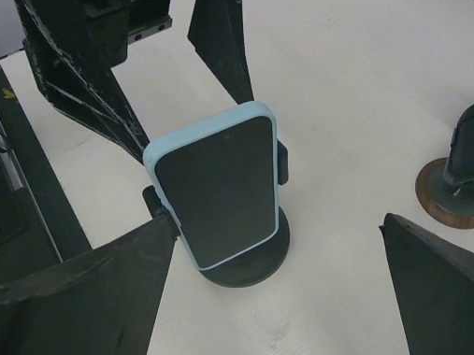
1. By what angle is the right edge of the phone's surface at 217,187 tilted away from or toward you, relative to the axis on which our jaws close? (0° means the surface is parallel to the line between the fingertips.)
away by 30°
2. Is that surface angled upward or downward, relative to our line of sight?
down
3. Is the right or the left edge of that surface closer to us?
left
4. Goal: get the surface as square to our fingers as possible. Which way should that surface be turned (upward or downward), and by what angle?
turn it up by 3°
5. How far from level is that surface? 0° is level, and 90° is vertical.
87°
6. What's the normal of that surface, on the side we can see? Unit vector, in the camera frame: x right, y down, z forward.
[0.43, 0.69, -0.58]
